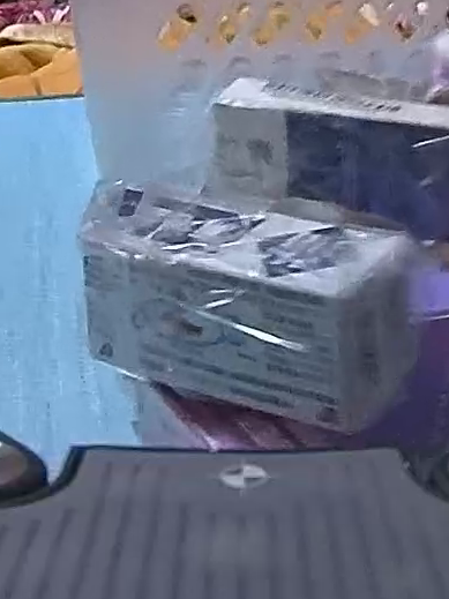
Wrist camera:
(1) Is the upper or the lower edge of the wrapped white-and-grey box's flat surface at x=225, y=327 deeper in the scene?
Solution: lower
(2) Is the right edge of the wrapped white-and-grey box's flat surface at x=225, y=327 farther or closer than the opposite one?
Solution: closer
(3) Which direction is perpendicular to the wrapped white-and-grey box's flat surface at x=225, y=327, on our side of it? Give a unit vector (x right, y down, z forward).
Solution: x=-0.46, y=0.45, z=-0.77
